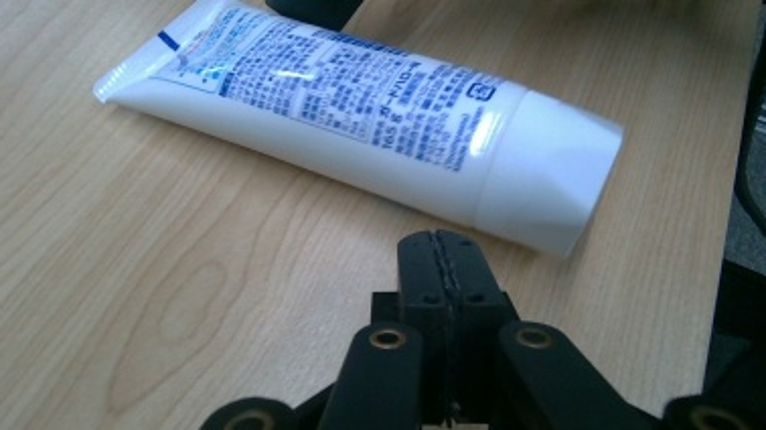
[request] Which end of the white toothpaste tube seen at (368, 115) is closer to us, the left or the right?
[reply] the right end
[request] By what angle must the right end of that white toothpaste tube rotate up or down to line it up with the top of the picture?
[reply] turn it 18 deg up
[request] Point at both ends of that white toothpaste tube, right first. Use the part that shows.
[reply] (600, 192) and (101, 29)
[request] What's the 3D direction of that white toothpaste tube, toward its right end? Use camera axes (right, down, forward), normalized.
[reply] (0.89, 0.35, -0.28)
